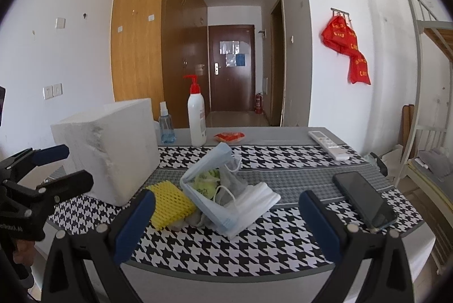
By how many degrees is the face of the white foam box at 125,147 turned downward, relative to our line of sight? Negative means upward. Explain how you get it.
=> Normal (right, down, forward): (0.99, 0.04, -0.12)
Result: 4
